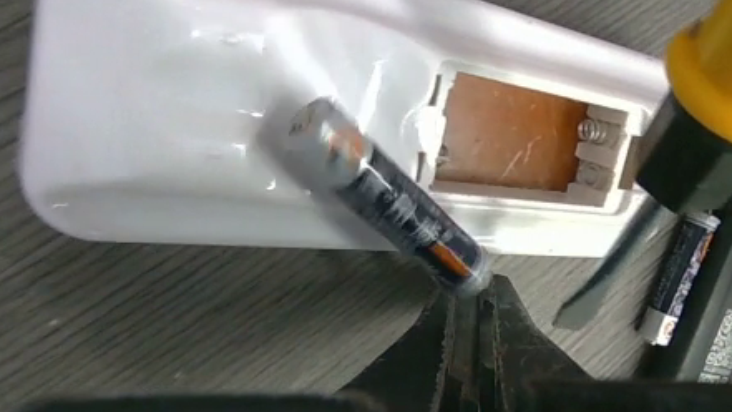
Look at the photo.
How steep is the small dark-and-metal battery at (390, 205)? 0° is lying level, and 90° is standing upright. 4°
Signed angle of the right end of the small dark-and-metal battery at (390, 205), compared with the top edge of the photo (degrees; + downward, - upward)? 40
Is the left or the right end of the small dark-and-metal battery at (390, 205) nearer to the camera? left
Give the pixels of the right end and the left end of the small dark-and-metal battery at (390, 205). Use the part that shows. (486, 285) and (290, 122)
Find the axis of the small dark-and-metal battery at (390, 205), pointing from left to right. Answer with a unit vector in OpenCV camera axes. x=0.69, y=0.56, z=0.45
